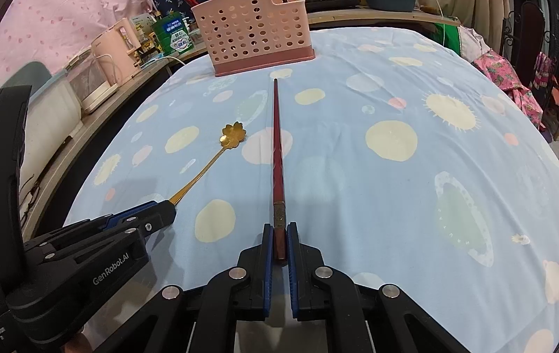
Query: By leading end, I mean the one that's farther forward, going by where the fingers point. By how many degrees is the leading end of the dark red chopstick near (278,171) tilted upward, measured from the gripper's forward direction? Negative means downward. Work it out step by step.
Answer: Ends: upper (275,78); lower (280,265)
Axis, lower to upper (right, down, forward): [-0.02, -0.73, 0.68]
Fingers: [0.00, -0.25, 0.97]
Result: 32
